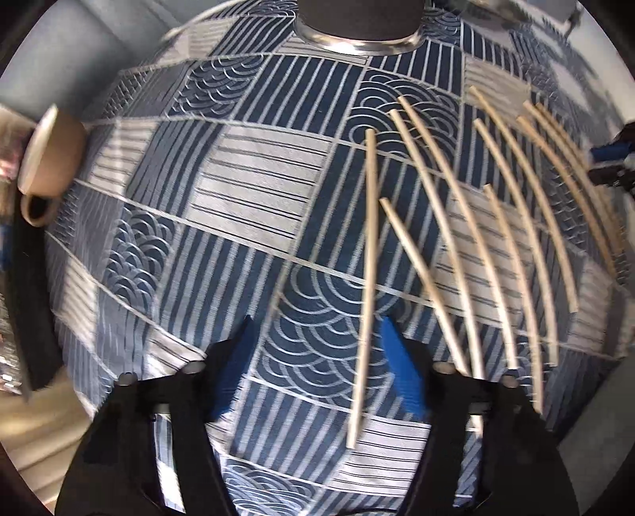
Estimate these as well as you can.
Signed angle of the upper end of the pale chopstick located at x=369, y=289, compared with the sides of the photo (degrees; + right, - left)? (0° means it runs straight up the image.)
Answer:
4
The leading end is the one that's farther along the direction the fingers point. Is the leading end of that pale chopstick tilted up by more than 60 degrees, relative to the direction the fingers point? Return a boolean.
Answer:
true
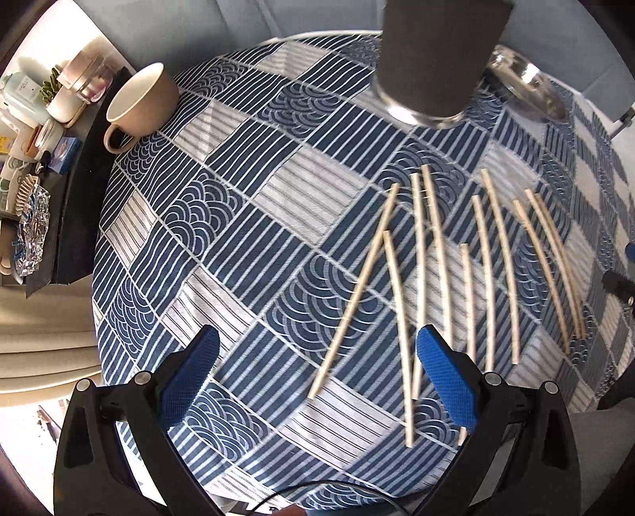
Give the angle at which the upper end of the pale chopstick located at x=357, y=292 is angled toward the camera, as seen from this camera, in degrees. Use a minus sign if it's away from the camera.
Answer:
-3
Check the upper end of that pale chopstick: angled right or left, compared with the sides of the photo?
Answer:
right
